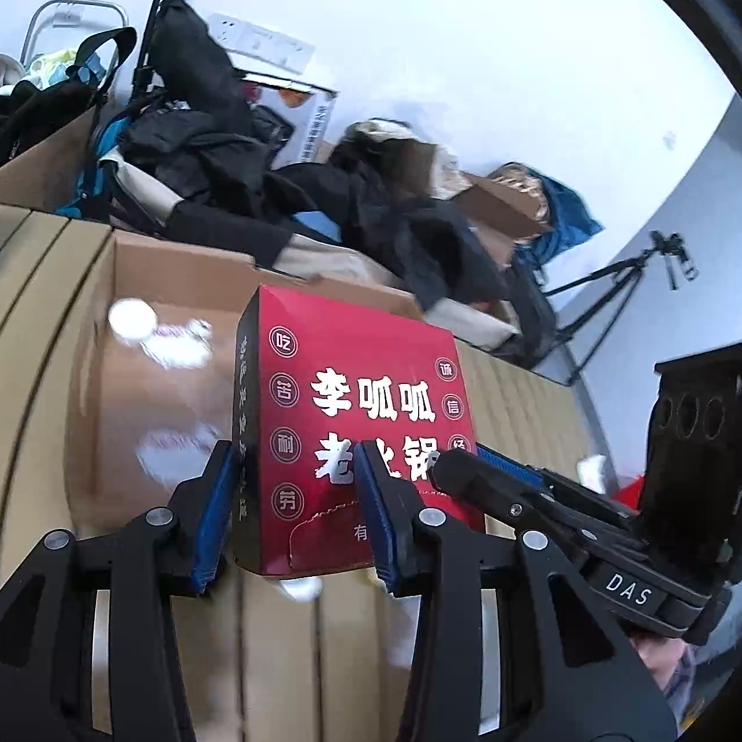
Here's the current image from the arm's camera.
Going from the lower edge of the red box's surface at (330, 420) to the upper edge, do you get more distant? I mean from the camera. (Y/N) Y
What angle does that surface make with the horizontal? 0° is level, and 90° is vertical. 10 degrees.
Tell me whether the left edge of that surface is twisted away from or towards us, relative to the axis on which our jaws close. Towards.
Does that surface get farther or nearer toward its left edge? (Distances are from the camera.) Nearer.
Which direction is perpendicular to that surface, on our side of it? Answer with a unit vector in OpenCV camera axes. [0.56, -0.38, -0.74]
